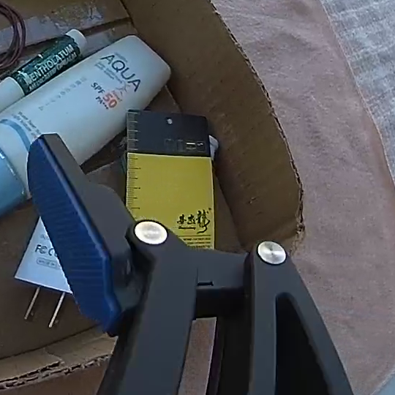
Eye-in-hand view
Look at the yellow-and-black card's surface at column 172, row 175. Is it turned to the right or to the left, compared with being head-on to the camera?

Right

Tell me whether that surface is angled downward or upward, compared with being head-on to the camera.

Up

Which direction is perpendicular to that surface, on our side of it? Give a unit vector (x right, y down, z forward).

[0.46, -0.27, -0.84]

